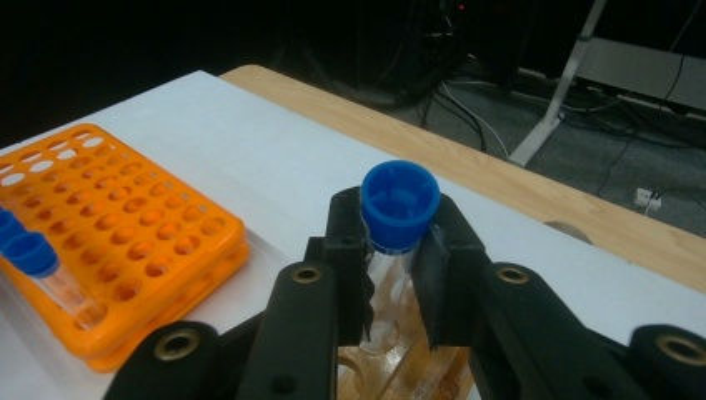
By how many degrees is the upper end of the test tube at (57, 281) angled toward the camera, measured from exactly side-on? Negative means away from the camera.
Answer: 47
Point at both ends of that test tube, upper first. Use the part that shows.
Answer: (15, 236) and (96, 323)
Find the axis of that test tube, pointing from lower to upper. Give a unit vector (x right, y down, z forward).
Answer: [0.09, -0.70, -0.71]
